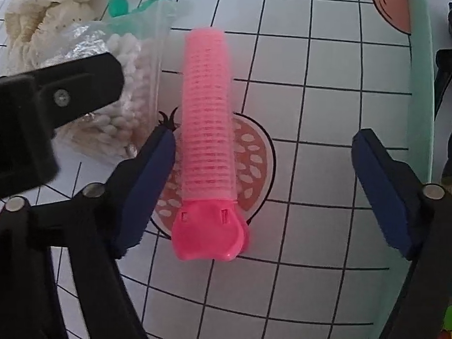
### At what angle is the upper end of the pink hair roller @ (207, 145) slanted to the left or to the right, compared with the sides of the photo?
to the left by 1 degree

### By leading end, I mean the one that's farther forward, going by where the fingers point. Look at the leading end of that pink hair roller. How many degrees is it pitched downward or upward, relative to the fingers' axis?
upward by 41 degrees

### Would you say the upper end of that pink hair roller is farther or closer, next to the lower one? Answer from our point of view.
farther

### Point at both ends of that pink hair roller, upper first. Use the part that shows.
(207, 28) and (213, 261)

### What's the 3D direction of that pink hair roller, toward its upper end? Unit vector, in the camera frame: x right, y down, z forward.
[-0.04, -0.98, 0.20]

